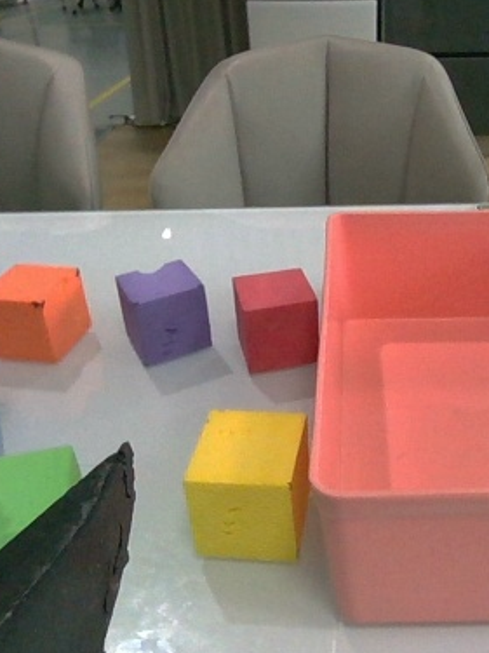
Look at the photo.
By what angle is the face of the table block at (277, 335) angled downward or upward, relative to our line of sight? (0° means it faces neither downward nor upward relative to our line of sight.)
Downward by 32°.
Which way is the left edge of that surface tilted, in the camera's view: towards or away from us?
Towards us.
